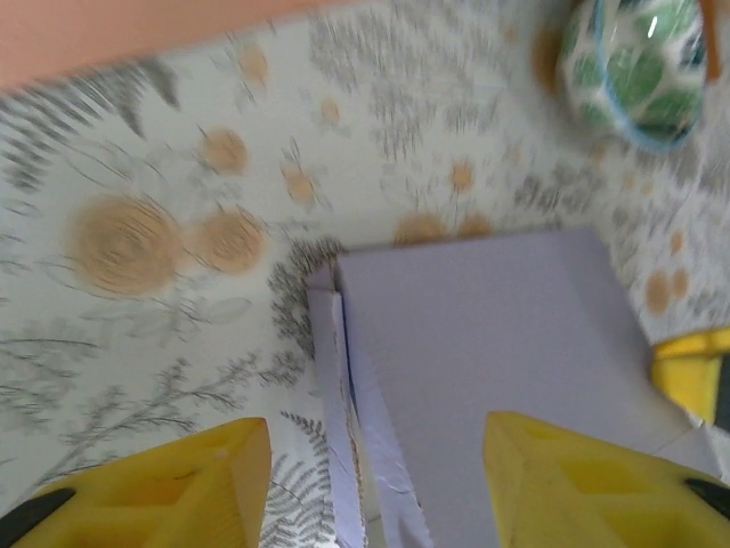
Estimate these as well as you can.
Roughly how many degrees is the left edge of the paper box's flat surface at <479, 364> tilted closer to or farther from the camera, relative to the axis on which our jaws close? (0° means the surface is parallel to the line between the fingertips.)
closer to the camera by 27°
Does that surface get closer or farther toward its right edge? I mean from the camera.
farther
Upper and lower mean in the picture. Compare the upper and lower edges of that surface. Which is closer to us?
the lower edge
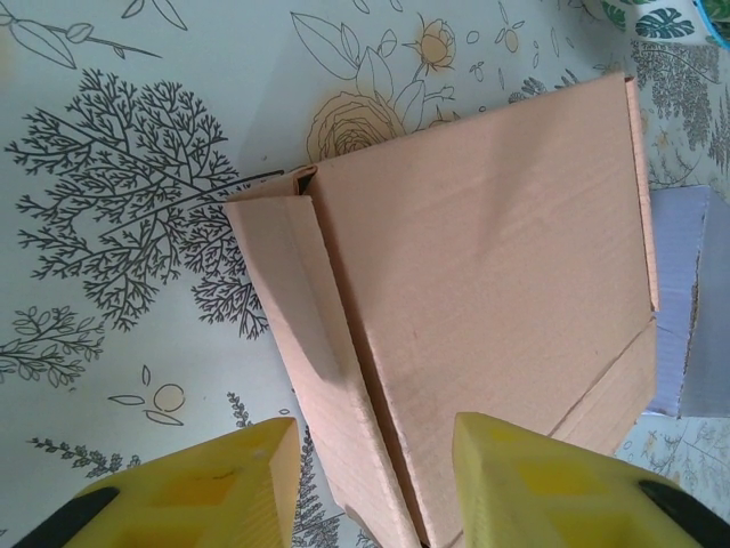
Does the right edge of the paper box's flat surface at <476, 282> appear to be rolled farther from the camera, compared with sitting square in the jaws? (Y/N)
Y
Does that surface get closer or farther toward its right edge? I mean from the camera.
farther
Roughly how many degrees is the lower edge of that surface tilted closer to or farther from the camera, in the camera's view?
farther from the camera by 7°
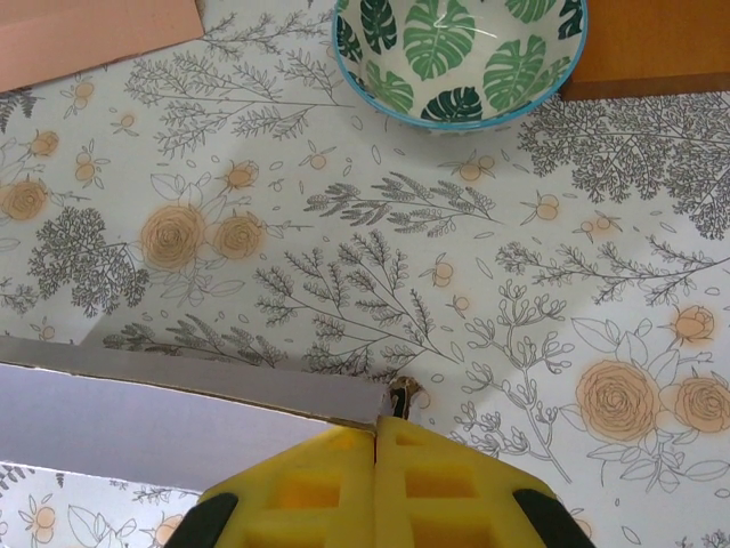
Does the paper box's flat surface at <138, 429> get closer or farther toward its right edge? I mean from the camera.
closer
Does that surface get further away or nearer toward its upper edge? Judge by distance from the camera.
nearer
